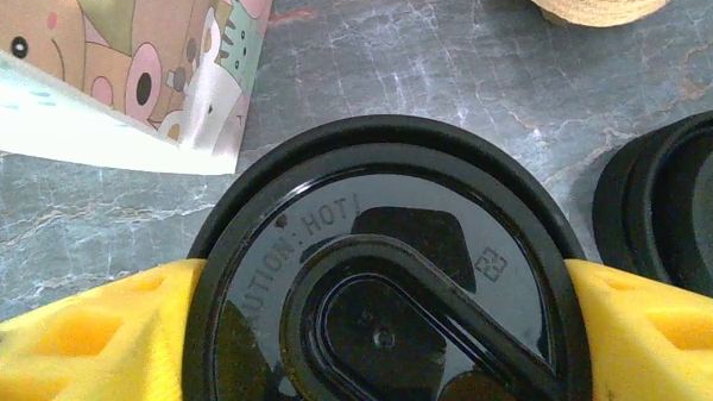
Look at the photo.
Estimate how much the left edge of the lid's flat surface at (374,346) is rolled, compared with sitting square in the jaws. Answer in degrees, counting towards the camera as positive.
2
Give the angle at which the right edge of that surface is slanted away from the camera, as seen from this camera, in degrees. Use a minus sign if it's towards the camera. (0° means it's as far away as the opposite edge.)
0
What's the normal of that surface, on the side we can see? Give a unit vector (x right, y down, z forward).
[-0.03, -0.17, -0.99]
